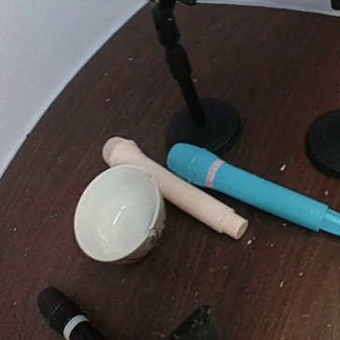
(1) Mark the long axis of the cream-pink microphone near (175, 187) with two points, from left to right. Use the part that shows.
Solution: (110, 137) and (243, 234)
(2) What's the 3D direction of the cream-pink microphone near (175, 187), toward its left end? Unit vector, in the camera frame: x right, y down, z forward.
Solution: x=-0.69, y=-0.48, z=0.54
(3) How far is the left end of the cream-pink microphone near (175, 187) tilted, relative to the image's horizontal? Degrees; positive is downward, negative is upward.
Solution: -36
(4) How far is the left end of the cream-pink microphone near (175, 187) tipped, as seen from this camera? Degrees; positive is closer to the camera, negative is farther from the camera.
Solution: -33
